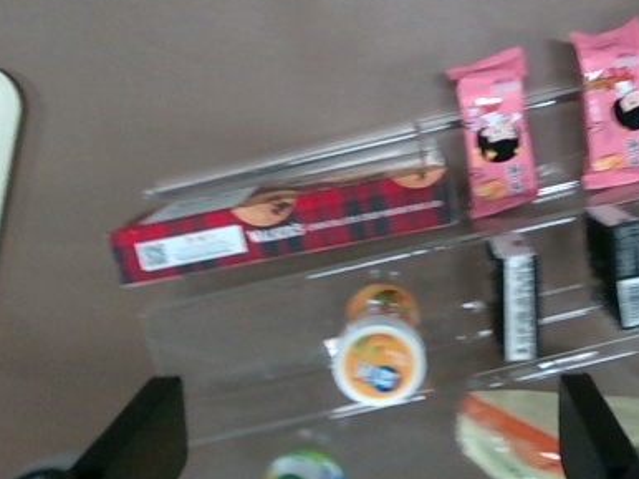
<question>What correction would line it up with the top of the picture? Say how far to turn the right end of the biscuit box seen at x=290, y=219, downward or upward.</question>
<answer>Turn it 11 degrees downward.</answer>
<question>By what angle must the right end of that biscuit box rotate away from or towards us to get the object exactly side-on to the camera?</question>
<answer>Turn it 13 degrees away from us.</answer>
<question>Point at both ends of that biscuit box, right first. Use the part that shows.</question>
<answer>x=451, y=188 and x=112, y=253</answer>
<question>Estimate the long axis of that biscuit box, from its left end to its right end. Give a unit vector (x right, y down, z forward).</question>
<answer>(0.97, -0.18, -0.18)</answer>
